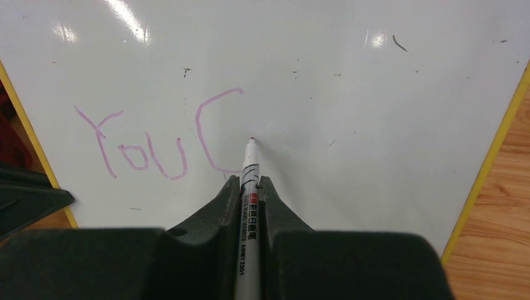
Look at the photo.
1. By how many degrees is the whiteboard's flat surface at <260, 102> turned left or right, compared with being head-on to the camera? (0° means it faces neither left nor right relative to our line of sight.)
5° left
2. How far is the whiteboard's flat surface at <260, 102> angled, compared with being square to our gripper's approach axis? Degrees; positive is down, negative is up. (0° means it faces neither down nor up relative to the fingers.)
-23
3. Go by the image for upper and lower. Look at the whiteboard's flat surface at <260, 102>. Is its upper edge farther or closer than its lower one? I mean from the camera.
closer
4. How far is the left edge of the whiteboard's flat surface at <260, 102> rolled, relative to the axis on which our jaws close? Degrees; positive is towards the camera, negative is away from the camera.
-5
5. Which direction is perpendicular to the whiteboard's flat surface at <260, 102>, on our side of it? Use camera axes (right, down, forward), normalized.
[-0.08, 0.45, -0.89]
